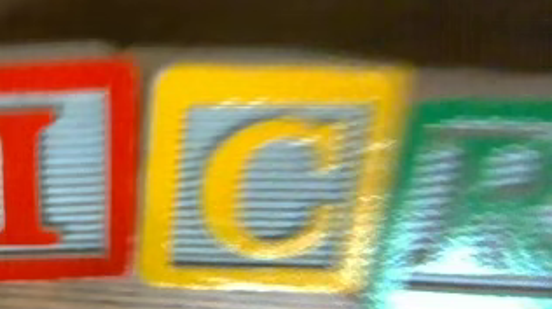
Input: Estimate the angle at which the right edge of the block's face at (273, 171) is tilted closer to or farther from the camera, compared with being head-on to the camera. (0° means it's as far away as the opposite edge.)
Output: 22° farther.
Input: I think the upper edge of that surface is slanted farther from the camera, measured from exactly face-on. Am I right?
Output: No.
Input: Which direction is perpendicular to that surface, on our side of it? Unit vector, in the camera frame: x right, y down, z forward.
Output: (0.36, 0.24, -0.90)
